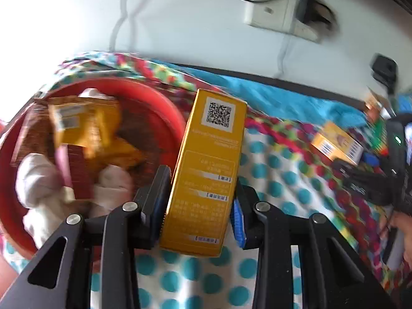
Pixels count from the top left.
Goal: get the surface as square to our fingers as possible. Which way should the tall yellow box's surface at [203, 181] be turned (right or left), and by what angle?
turn it 5° left
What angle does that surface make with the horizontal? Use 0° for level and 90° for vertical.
23°
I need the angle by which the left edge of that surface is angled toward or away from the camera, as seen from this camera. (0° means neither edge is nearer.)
7° toward the camera
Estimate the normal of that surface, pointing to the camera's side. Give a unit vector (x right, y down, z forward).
(0.14, -0.22, -0.97)
